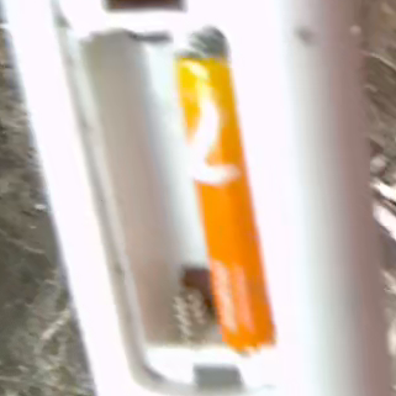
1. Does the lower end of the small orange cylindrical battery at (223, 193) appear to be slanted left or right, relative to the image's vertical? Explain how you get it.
Ends: lower (247, 352); upper (199, 30)
Result: right
